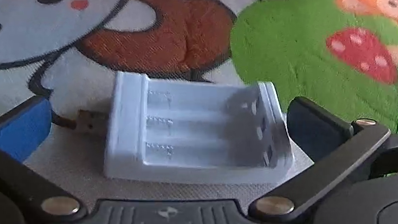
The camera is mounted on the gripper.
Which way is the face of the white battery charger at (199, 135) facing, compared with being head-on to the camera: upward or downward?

Up.

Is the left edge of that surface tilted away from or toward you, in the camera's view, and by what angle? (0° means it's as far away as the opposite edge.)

Toward by 9 degrees.

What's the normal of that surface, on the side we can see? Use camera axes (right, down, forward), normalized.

[0.13, -0.58, -0.81]

